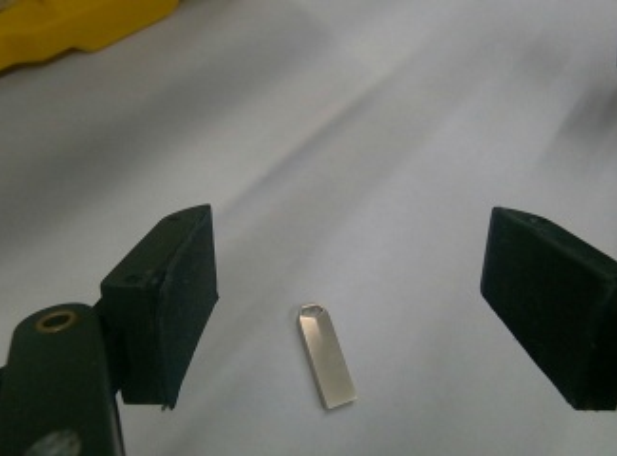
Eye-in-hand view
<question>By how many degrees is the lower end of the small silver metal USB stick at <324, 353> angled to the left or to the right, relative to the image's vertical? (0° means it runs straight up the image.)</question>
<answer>Right by 18°.</answer>
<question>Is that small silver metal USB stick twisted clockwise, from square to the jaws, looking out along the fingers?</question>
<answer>No.</answer>
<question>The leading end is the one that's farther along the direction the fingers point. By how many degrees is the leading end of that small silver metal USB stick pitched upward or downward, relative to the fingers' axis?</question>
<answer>Up by 48°.</answer>
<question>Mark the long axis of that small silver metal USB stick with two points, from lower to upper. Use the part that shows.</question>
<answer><341, 406> and <308, 303></answer>
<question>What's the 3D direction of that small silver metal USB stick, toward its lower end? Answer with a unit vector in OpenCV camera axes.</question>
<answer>[0.30, 0.87, -0.40]</answer>
